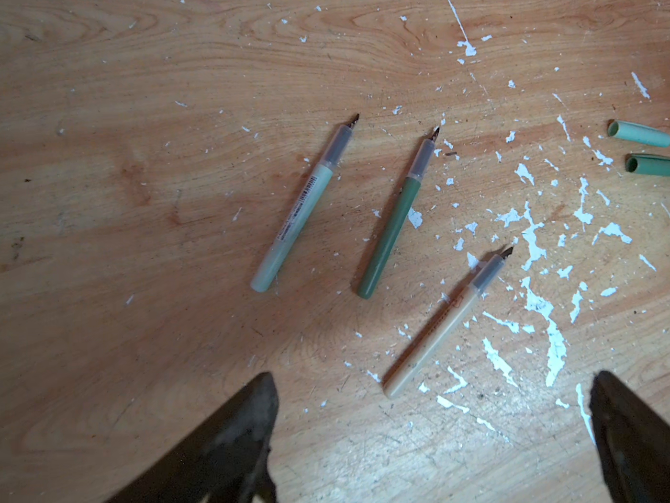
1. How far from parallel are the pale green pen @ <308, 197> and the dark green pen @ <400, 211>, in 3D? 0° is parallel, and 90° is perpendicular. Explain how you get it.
Ends: upper <356, 112>; lower <255, 291>
Axis, lower to upper (right, down, forward): (0.46, -0.89, 0.08)
Other ends: upper <437, 126>; lower <363, 298>
Other axis, lower to upper: (0.43, -0.90, 0.06)
Result: 2°.
